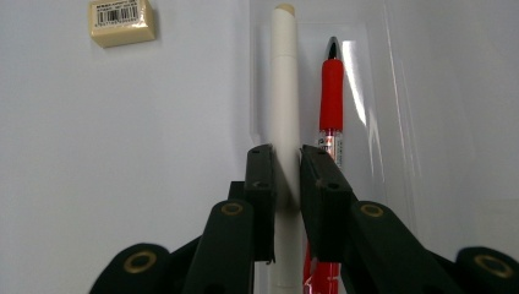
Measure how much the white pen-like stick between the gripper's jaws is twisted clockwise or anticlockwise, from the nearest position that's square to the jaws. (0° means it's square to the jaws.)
anticlockwise by 1 degree

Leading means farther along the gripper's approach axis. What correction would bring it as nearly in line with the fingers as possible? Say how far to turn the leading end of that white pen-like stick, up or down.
turn it down by 65 degrees

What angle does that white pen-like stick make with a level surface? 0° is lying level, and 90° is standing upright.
5 degrees

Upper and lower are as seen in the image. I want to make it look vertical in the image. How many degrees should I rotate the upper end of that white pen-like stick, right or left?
turn it right by 1 degree

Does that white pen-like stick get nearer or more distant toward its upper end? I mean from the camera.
more distant

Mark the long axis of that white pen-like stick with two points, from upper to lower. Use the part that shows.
(282, 4) and (289, 293)

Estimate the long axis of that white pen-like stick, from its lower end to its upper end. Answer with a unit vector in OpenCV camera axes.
[-0.01, -0.99, 0.13]

